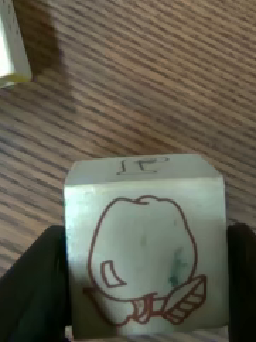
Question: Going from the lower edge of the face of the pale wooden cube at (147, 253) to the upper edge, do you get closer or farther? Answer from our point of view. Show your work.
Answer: Normal (right, down, forward): [0.05, 0.17, -0.99]
Result: closer

